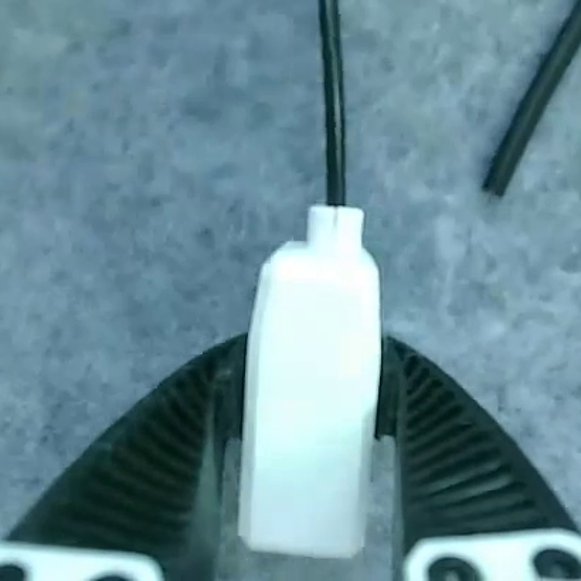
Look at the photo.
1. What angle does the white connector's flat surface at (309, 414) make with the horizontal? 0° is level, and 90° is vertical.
2°
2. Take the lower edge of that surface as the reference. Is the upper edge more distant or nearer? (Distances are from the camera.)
Nearer
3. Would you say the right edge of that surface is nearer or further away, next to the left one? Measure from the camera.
Nearer
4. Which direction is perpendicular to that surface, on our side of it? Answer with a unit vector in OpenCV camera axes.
x=-0.19, y=0.08, z=-0.98
